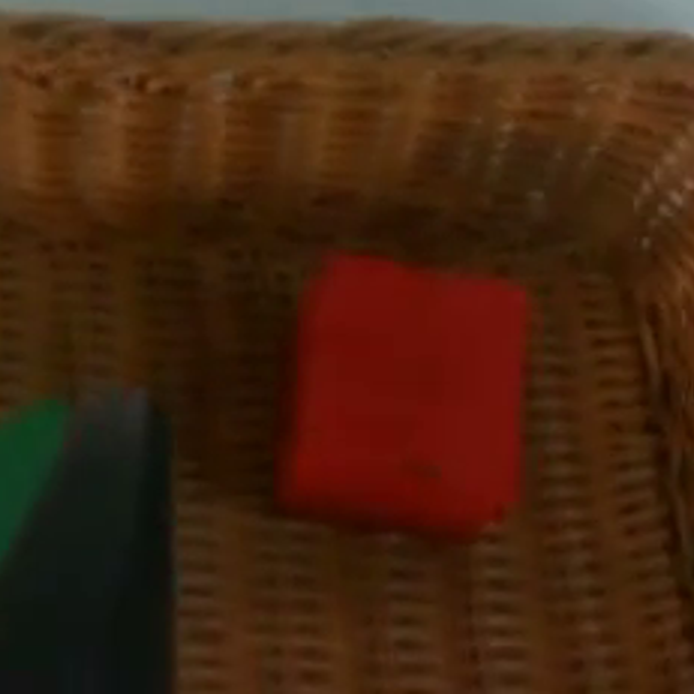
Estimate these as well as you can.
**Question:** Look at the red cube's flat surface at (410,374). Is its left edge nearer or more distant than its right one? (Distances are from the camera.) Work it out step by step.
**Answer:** Normal (right, down, forward): [0.16, -0.31, -0.94]
Result: Nearer.

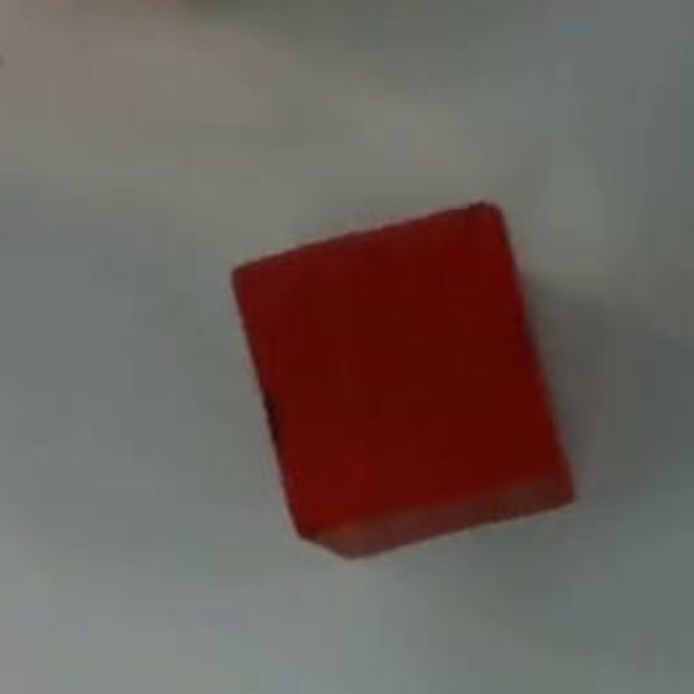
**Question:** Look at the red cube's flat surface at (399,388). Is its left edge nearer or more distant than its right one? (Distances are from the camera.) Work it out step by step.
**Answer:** Normal (right, down, forward): [-0.18, -0.25, -0.95]
Result: More distant.

